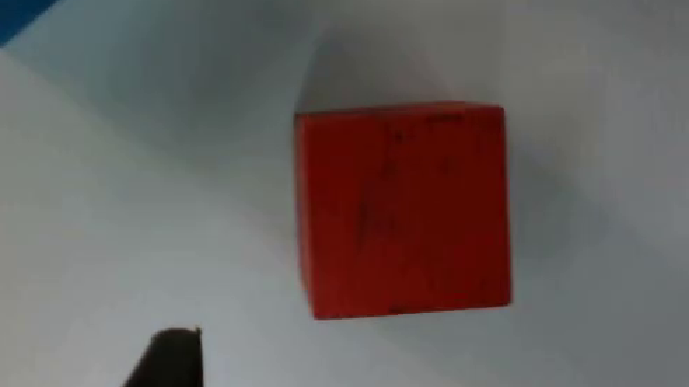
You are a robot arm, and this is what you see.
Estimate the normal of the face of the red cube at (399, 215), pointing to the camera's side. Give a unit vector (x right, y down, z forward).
x=0.13, y=0.08, z=-0.99
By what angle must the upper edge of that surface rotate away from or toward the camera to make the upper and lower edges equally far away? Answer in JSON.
{"turn": "away", "degrees": 6}
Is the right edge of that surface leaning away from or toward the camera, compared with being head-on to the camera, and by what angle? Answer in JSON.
{"direction": "away", "degrees": 11}
